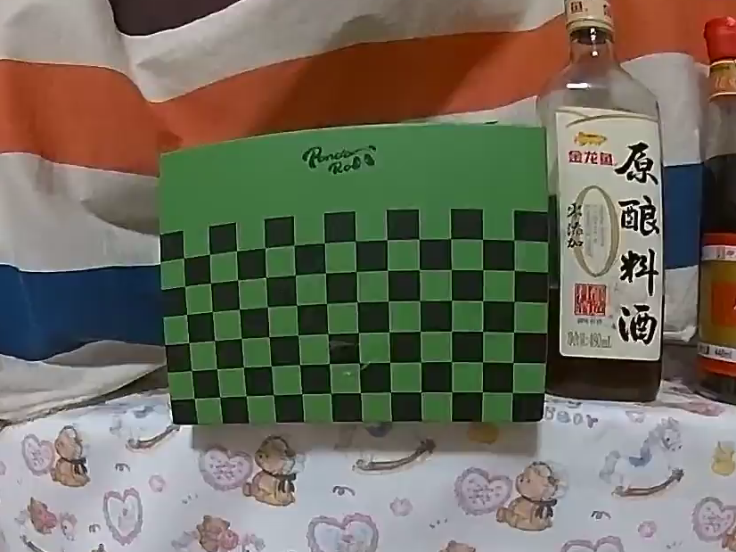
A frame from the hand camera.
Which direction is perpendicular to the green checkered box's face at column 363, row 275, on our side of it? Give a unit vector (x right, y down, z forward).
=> x=-0.12, y=-0.01, z=-0.99
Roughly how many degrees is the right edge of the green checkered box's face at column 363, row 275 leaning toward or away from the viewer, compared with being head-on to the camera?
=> Toward the viewer by 8 degrees.
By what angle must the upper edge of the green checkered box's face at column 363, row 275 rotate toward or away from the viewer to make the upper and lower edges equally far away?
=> Turn it toward the viewer by 1 degree.
